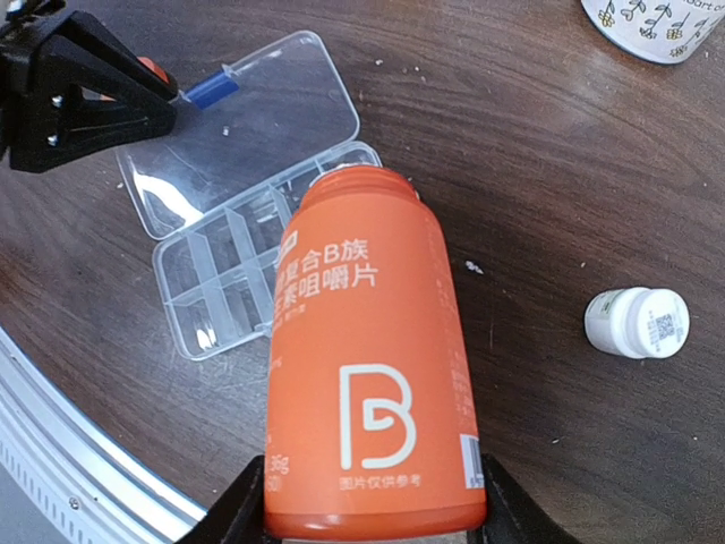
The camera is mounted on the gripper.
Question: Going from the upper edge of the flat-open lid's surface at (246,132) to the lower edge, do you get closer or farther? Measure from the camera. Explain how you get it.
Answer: Normal (right, down, forward): [-0.13, -0.12, -0.98]
Result: closer

